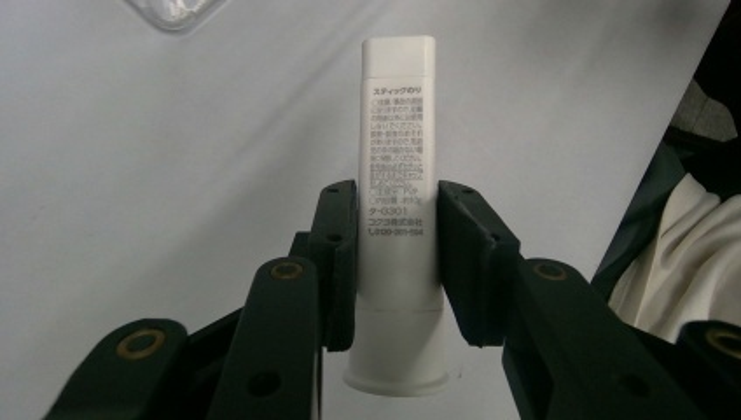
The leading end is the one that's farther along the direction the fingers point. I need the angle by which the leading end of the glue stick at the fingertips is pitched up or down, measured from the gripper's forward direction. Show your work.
Ends: upper [397, 36]; lower [400, 395]
Axis, lower to upper (right, down, forward): x=-0.01, y=-1.00, z=0.01
Fingers: x=0.00, y=-0.32, z=0.95
Result: up by 71°
